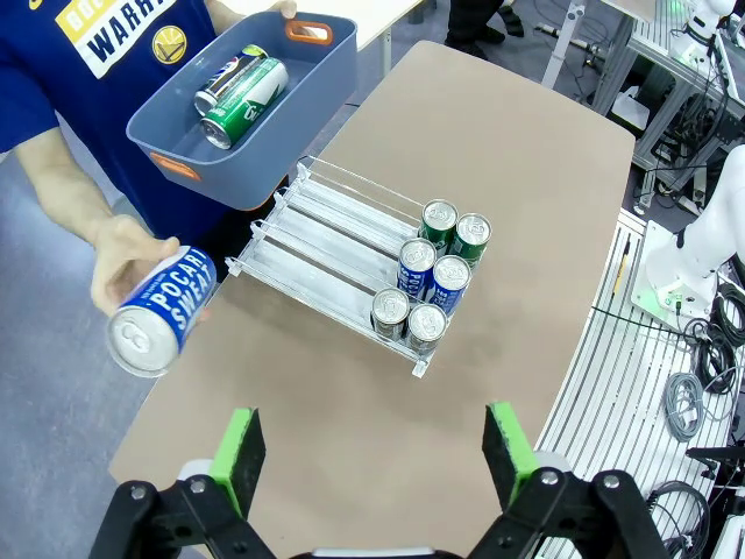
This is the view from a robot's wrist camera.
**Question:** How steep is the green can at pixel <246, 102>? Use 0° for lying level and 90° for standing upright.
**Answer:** 3 degrees

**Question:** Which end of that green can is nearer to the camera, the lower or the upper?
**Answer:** Lower

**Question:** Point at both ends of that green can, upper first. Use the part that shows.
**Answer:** <284, 65> and <209, 141>

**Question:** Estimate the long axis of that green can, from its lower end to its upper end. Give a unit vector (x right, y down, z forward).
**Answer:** x=0.54, y=-0.80, z=0.25

